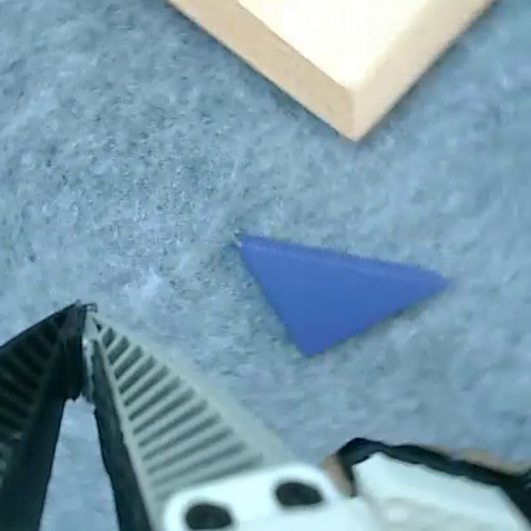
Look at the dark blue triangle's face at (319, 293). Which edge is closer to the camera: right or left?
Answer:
the left edge
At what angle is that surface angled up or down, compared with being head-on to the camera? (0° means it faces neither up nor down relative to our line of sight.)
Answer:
down by 31 degrees
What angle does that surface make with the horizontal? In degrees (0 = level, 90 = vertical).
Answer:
1 degree
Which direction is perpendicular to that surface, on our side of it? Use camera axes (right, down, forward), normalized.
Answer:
(0.18, 0.46, -0.87)
